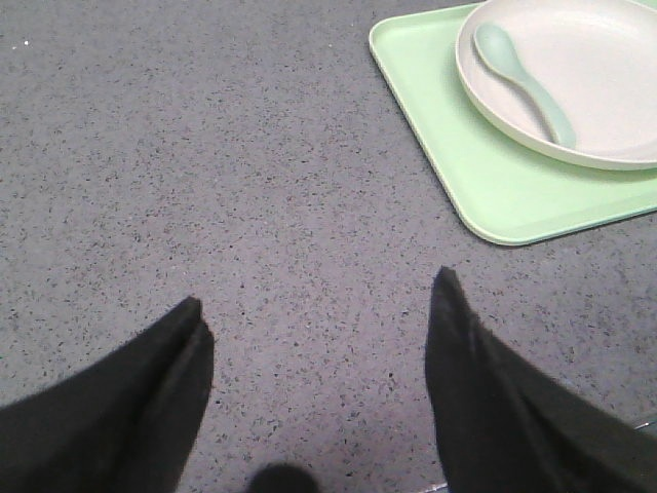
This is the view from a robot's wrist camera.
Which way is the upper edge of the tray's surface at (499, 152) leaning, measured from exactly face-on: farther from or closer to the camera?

Farther.

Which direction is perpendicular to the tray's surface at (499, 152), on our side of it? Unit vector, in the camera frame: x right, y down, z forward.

x=0.00, y=-0.53, z=-0.85

